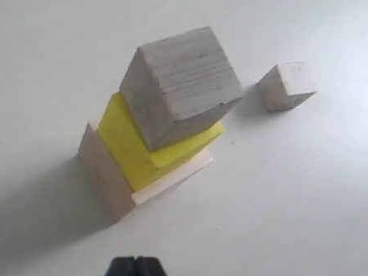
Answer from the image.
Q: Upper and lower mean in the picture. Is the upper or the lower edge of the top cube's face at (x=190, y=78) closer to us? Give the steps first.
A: Normal (right, down, forward): x=0.33, y=-0.36, z=-0.87
Result: lower
